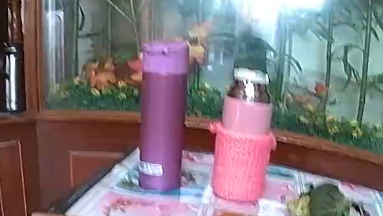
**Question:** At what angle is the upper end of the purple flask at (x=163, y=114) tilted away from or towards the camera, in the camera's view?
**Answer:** towards the camera by 8 degrees

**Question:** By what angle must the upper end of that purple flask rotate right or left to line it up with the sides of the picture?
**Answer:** turn it left by 3 degrees

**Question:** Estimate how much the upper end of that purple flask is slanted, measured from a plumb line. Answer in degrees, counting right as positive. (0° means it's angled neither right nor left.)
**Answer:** 0

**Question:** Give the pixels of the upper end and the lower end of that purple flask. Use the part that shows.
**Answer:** (x=167, y=38) and (x=158, y=192)

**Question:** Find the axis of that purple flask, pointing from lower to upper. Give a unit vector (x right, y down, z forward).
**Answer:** x=0.09, y=-0.99, z=-0.11

